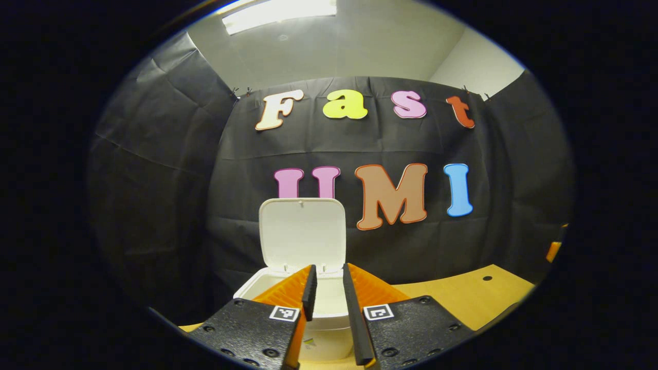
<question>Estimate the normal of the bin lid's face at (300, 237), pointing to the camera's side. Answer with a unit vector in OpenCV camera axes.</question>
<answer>(0.06, 0.00, -1.00)</answer>
